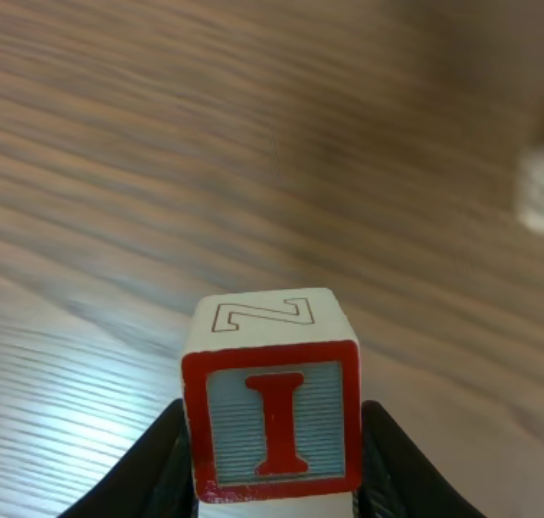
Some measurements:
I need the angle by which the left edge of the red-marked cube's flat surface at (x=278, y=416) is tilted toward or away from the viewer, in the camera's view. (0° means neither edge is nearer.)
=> 3° toward the viewer
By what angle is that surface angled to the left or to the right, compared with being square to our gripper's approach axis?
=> 2° to the right
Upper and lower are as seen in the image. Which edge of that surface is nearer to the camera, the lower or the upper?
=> the upper edge
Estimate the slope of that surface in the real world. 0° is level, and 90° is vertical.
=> 5°
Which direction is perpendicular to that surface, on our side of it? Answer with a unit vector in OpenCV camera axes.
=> x=0.04, y=0.14, z=-0.99
